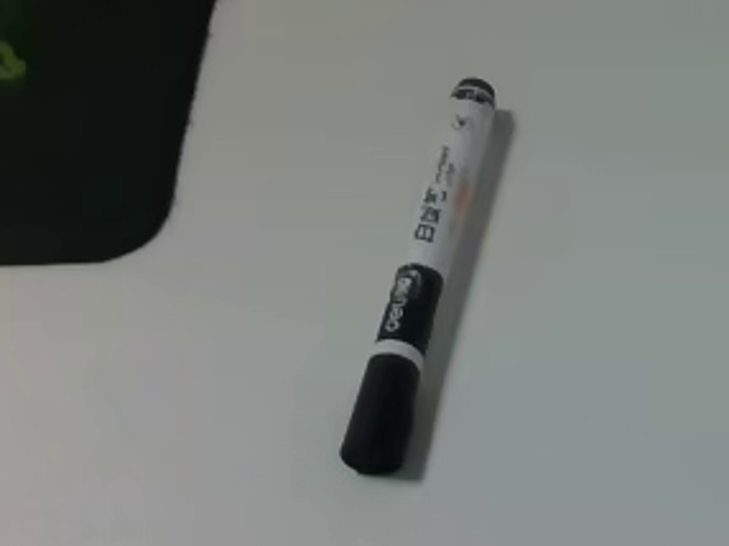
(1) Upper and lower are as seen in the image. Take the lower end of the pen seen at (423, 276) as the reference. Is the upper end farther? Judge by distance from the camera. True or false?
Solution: true
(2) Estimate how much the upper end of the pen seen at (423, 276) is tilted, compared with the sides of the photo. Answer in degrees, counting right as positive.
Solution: 17
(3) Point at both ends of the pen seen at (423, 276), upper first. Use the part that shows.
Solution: (483, 81) and (363, 473)
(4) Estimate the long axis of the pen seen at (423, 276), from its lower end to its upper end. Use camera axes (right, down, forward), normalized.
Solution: [0.26, -0.78, 0.58]
